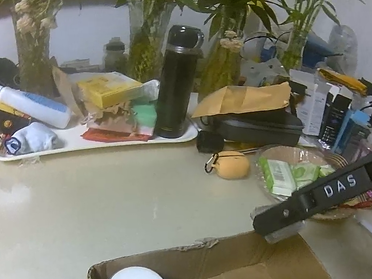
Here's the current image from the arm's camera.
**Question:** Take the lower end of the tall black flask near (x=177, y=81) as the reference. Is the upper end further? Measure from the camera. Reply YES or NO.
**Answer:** NO

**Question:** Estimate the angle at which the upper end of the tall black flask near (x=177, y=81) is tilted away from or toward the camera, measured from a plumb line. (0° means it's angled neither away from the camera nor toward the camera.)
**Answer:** 2° toward

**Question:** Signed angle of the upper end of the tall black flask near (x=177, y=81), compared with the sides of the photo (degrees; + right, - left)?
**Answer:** 8

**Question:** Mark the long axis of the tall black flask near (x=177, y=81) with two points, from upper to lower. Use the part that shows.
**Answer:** (x=184, y=25) and (x=169, y=138)

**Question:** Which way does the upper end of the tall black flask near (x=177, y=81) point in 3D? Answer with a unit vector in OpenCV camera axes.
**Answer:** x=0.14, y=-0.87, z=-0.48

